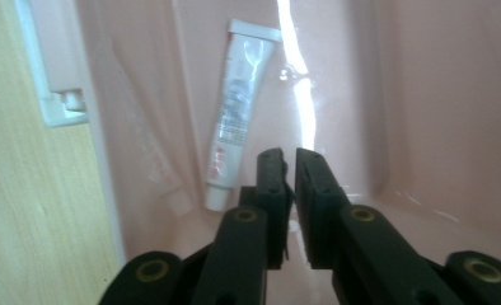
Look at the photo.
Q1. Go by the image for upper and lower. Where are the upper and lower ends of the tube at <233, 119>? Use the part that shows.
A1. <253, 22> and <215, 210>

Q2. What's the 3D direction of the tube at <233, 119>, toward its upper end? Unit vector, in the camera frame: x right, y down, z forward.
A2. x=0.21, y=-0.97, z=-0.12

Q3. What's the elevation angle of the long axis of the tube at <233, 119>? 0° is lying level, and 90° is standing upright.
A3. 1°

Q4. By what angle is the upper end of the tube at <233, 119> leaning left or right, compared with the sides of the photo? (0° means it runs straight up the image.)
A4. Right by 12°

